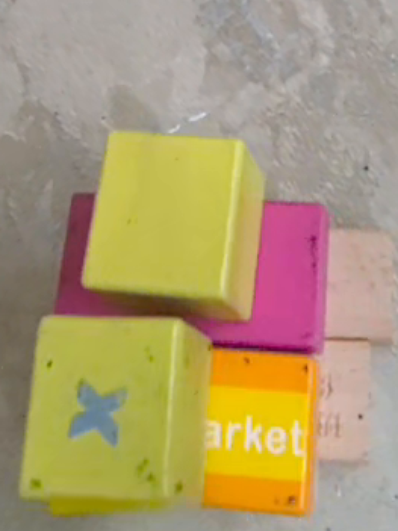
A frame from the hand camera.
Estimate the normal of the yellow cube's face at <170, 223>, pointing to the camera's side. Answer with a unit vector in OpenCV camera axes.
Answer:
x=-0.19, y=-0.18, z=-0.96
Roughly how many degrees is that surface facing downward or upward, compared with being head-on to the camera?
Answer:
13° upward
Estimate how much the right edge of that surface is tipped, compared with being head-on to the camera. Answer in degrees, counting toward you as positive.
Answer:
13
